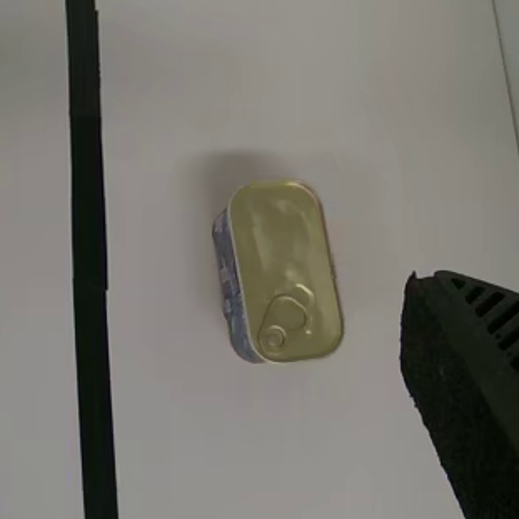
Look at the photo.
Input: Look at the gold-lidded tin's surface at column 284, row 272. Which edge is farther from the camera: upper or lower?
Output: upper
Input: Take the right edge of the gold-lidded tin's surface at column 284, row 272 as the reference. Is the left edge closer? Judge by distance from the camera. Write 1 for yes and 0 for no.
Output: 1
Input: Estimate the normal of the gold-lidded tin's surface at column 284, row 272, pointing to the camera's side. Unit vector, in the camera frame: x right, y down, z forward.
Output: [0.25, -0.16, -0.96]
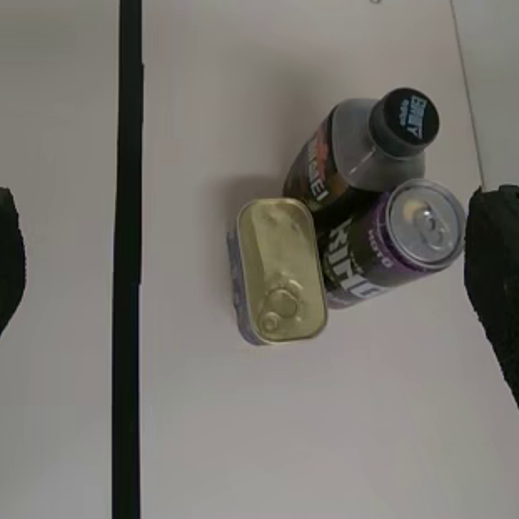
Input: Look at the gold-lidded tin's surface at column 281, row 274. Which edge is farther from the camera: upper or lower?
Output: upper
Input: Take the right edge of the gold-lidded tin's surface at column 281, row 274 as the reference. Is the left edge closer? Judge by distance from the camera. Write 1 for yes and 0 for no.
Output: 1
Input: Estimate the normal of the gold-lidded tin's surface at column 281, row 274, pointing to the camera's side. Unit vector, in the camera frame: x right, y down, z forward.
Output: [0.18, -0.18, -0.97]
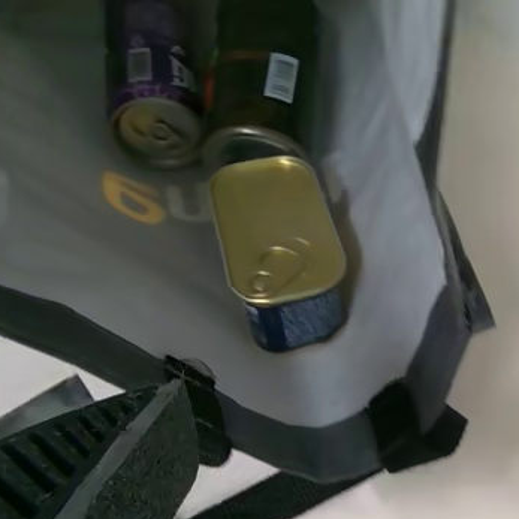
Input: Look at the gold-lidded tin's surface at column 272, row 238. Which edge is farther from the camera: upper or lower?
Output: upper
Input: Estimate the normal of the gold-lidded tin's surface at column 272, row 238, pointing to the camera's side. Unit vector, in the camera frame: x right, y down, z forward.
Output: [-0.14, -0.59, -0.80]
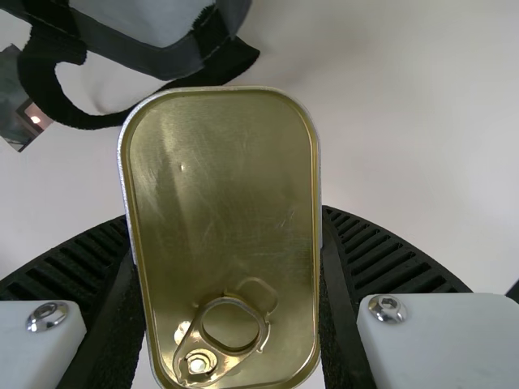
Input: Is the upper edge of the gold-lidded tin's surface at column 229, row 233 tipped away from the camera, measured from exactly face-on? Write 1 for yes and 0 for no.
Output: 0
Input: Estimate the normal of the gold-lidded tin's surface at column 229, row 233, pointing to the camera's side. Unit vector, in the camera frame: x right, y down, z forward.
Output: [0.11, 0.11, -0.99]
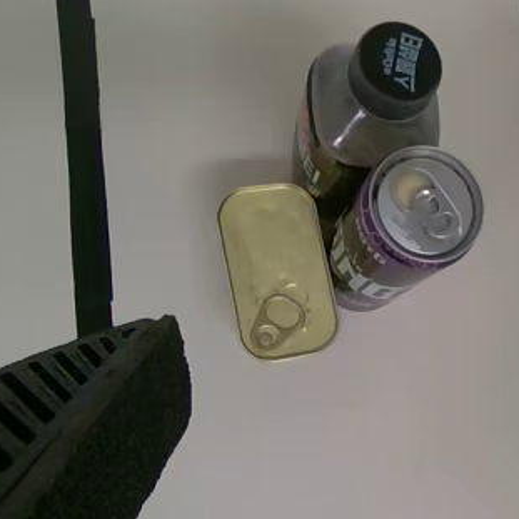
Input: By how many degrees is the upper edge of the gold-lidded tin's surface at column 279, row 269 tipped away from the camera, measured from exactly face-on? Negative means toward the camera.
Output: 9
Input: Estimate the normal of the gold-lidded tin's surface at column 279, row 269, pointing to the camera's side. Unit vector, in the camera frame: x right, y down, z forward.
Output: [0.02, -0.18, -0.98]
